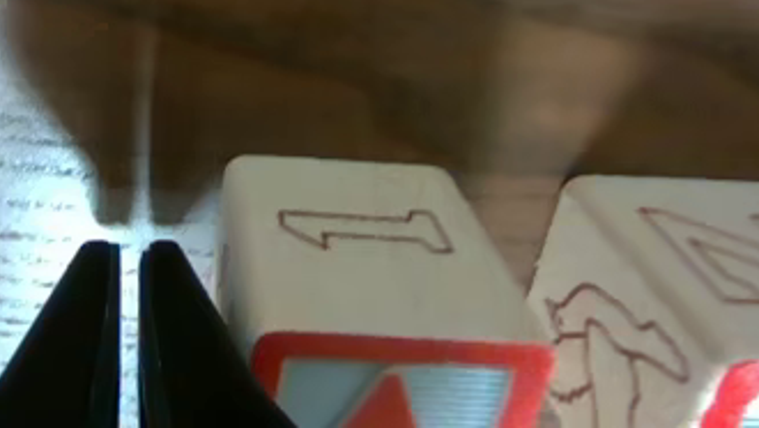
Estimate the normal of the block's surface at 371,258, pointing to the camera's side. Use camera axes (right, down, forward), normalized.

[0.20, -0.76, -0.62]

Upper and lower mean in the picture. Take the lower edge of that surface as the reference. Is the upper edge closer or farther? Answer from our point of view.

Farther.

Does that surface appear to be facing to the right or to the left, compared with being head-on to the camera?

Right.

